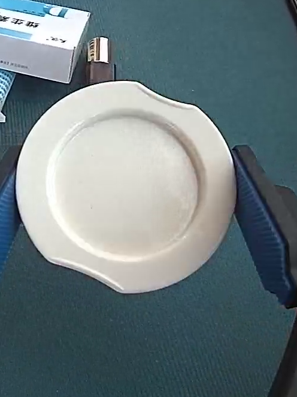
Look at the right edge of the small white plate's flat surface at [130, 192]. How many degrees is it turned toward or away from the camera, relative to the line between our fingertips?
2 deg away from the camera.
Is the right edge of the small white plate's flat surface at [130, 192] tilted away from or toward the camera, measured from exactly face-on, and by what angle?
4 deg away from the camera.
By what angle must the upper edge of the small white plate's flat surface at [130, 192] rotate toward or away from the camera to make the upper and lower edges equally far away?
Turn it 8 deg toward the camera.
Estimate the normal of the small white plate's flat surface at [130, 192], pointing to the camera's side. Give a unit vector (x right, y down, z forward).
(0.11, -0.12, -0.99)
